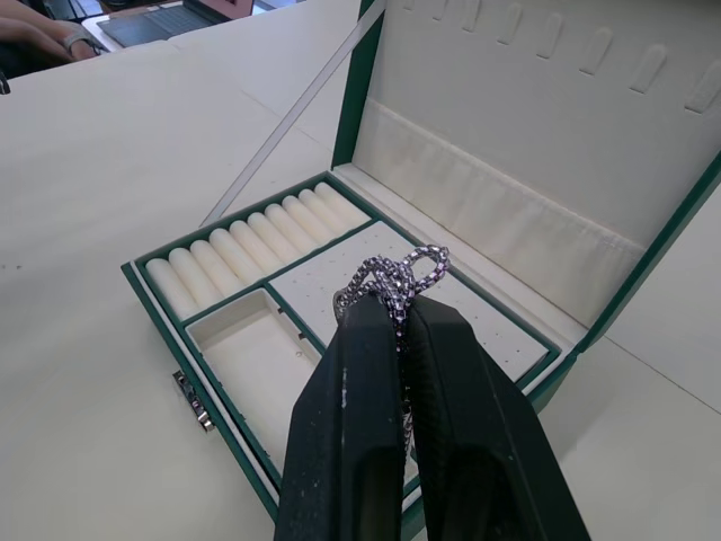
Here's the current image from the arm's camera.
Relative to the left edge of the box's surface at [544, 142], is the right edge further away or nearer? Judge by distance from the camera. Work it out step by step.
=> Normal (right, down, forward): (-0.75, 0.26, -0.61)
Result: Nearer.
